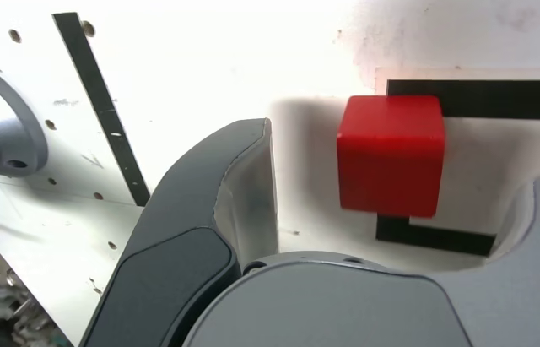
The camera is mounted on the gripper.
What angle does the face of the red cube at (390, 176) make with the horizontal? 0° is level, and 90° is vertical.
2 deg
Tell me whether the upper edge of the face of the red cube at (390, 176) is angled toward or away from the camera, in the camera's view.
Toward the camera
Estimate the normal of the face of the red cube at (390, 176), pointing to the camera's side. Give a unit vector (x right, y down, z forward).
(-0.32, 0.55, -0.77)
